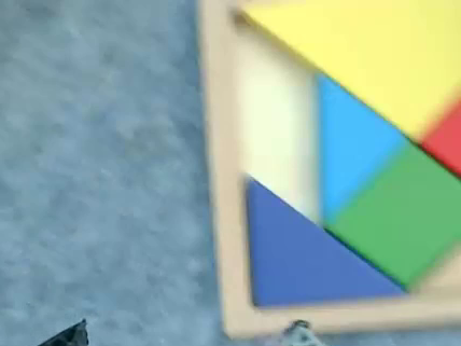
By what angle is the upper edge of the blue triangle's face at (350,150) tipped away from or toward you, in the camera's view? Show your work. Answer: Normal (right, down, forward): [0.01, 0.00, -1.00]
Result: away by 2°
